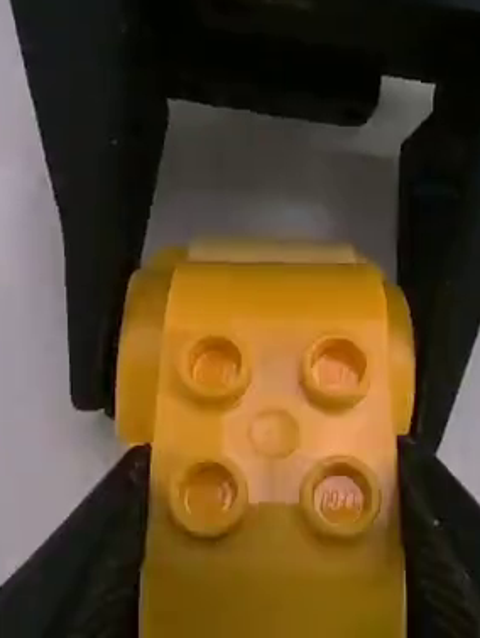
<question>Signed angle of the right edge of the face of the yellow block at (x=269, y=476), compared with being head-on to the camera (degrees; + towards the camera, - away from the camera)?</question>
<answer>1</answer>
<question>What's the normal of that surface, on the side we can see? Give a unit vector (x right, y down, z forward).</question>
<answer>[-0.05, -0.31, -0.95]</answer>
